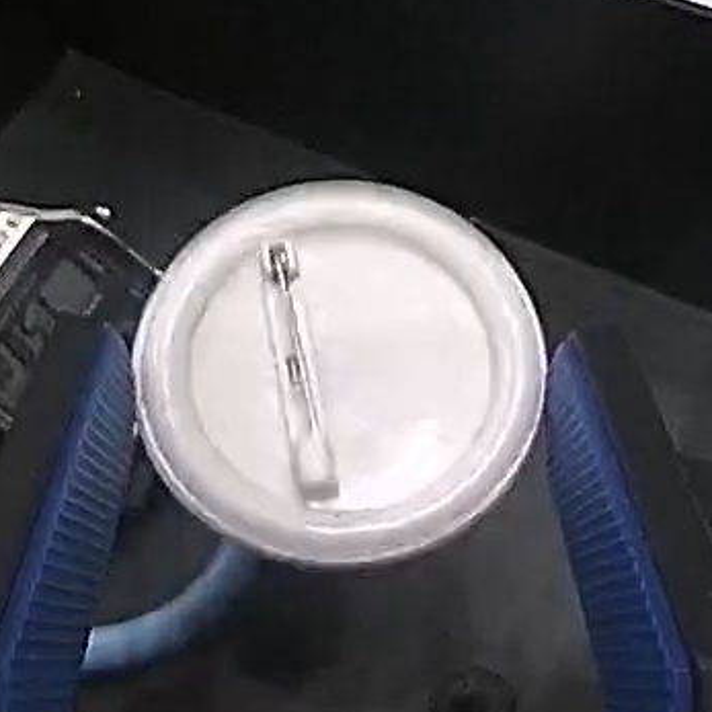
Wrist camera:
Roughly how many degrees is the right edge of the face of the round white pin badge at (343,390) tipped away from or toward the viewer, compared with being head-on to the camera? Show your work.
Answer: Normal (right, down, forward): x=0.01, y=-0.36, z=-0.93
Result: 0°
